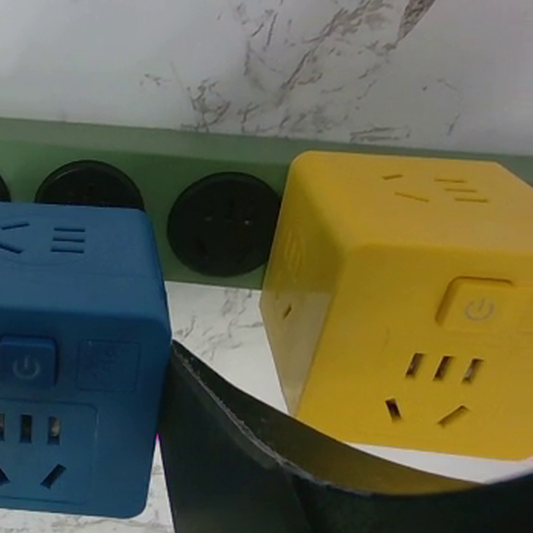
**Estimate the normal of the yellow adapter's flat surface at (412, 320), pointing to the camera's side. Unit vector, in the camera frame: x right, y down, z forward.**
[0.15, 0.49, -0.86]

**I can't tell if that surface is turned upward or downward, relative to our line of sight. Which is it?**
downward

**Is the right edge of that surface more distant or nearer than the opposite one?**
more distant

